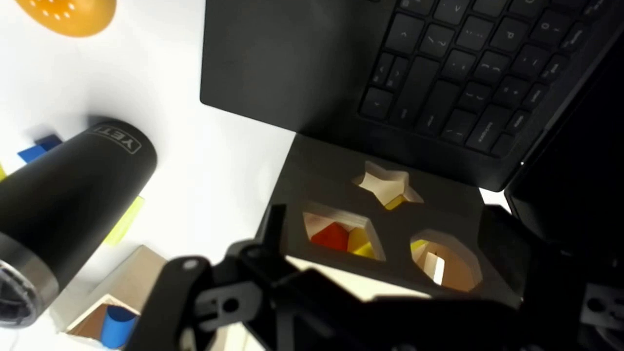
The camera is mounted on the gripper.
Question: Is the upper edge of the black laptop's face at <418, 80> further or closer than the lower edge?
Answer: Closer

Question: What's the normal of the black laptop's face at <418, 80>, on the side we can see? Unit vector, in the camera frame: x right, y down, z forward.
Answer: (-0.17, 0.56, -0.81)

